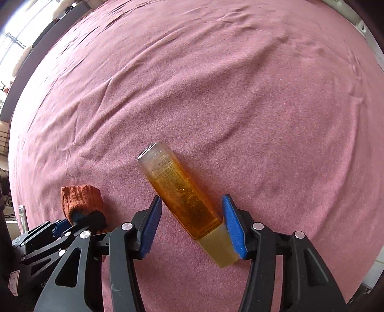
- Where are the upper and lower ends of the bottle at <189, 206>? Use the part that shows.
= <148, 146> and <233, 262>
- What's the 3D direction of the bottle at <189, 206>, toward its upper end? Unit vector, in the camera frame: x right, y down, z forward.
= x=-0.59, y=-0.77, z=0.24
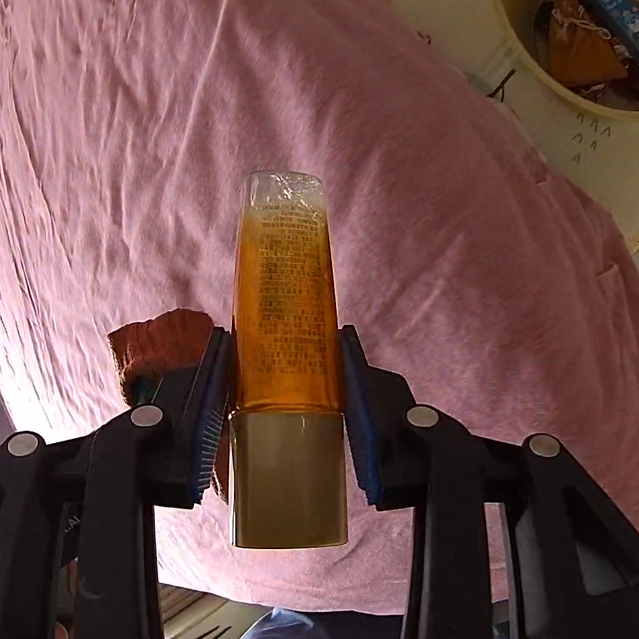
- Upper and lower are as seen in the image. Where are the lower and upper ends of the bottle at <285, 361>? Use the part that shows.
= <286, 548> and <283, 171>
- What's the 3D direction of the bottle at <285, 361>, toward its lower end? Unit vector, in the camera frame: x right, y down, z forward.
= x=0.05, y=0.93, z=-0.35
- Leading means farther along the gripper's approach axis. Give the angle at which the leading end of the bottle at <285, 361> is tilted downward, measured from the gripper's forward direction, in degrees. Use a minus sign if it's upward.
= -43
